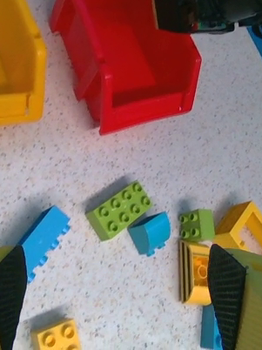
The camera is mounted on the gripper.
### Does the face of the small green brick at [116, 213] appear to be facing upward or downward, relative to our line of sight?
upward

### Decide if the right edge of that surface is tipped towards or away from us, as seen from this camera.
away from us

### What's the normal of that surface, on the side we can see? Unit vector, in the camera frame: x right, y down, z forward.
(0.52, -0.25, -0.81)

